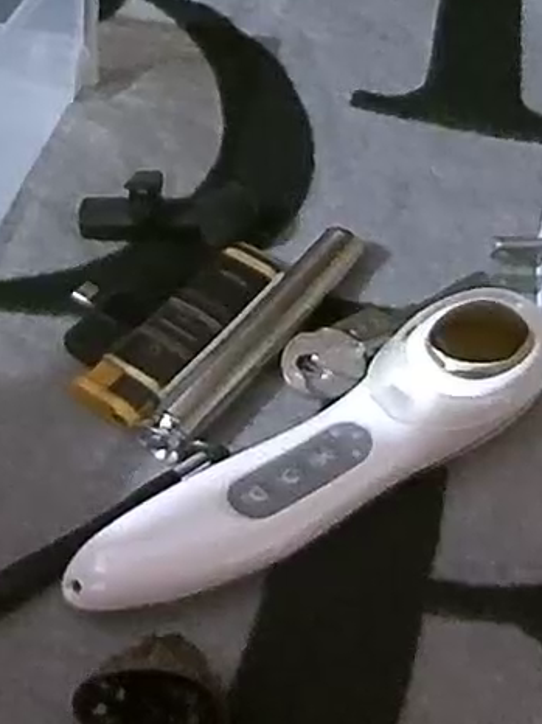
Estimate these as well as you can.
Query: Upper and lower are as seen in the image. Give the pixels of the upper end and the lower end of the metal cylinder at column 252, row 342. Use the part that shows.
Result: column 351, row 231 and column 148, row 448
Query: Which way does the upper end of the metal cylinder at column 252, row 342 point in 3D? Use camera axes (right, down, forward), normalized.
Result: (0.55, -0.66, 0.50)
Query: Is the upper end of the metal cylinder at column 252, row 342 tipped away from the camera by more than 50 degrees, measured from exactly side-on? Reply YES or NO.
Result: NO
